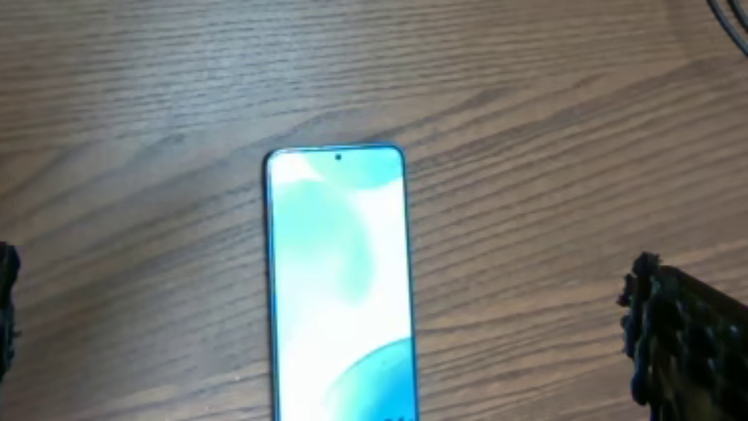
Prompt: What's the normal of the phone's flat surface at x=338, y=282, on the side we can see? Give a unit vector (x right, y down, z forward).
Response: x=0.35, y=0.12, z=-0.93

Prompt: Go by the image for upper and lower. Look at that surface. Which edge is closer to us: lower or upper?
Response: upper

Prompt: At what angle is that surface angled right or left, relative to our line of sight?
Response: 18 deg right

